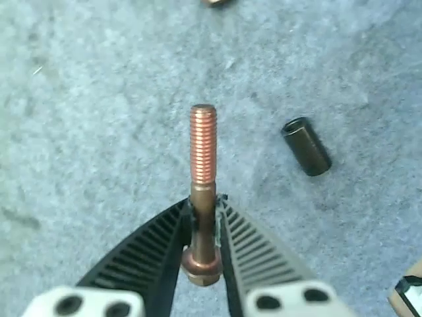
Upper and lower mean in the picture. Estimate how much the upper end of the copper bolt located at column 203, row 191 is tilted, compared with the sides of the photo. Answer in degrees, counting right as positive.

0

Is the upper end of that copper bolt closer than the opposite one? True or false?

True

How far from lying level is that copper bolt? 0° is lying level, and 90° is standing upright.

8°

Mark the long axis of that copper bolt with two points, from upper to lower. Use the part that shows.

column 203, row 104 and column 202, row 285

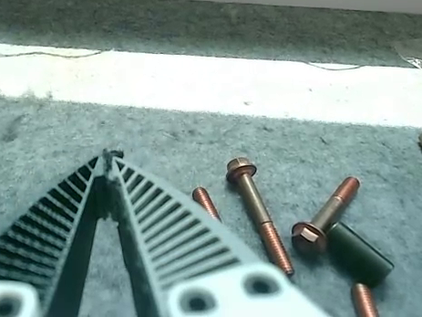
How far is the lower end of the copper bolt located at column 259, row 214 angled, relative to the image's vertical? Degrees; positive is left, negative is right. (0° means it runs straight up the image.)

-25

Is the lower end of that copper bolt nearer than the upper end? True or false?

True

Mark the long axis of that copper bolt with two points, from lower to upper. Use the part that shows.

column 288, row 276 and column 233, row 159

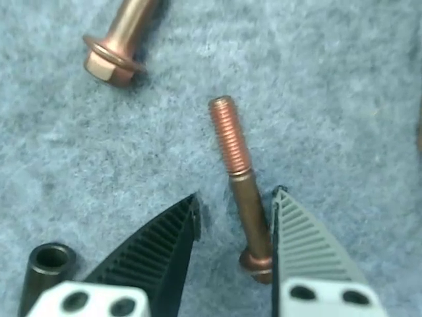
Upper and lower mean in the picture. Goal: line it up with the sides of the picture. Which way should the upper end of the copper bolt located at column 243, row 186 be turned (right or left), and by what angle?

Turn it 15° right

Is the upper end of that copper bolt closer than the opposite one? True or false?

True

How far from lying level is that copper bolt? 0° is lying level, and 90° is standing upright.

3°

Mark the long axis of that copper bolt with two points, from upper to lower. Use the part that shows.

column 220, row 97 and column 268, row 283

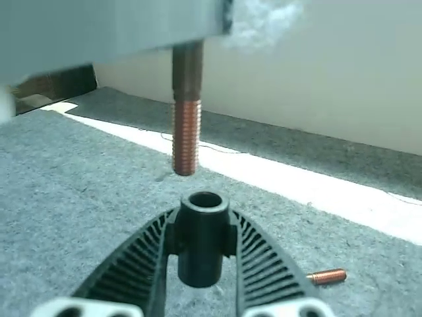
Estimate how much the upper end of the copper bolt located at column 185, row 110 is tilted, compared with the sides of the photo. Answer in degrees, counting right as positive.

2

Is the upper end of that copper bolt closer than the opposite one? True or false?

True

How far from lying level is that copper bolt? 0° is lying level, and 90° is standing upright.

82°

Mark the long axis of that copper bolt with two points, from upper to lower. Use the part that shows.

column 188, row 40 and column 183, row 175

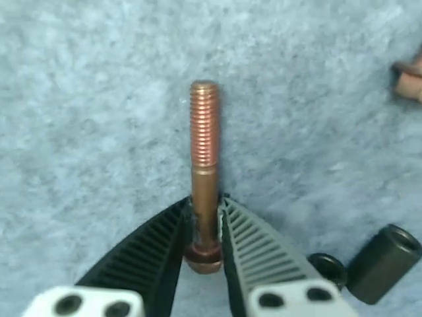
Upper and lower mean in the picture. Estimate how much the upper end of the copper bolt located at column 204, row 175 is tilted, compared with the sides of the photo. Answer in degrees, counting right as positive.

-1

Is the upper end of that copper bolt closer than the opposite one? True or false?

True

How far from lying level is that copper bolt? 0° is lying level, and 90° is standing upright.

5°

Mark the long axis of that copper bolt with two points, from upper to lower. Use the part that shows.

column 202, row 81 and column 206, row 273

